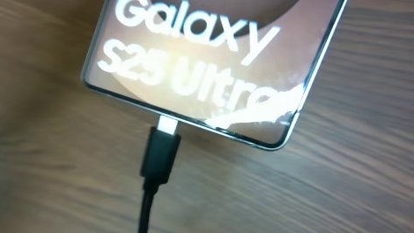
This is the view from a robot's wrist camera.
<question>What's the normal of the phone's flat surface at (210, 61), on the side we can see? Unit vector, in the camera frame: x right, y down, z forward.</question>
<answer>(-0.08, -0.14, -0.99)</answer>
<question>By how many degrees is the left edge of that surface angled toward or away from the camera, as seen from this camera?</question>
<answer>5° away</answer>
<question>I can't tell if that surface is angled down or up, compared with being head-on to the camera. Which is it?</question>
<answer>Up</answer>
